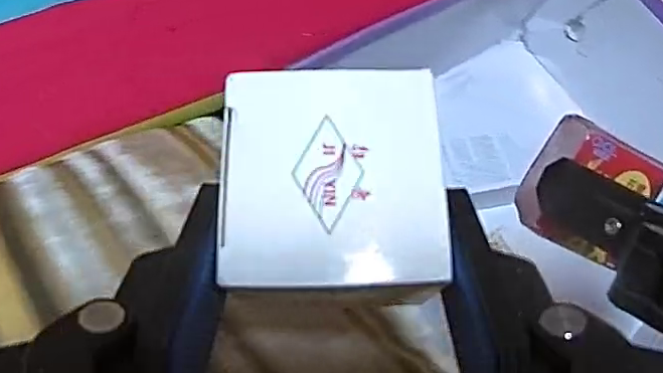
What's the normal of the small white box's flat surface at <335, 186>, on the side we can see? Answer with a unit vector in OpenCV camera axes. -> [0.02, -0.27, -0.96]
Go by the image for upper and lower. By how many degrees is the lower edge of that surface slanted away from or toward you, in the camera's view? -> 16° toward
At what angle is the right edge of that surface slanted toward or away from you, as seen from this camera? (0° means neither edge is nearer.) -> 2° away
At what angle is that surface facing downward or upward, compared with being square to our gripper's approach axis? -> 44° up
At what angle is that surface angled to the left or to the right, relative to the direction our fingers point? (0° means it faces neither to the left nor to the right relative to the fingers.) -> 1° right
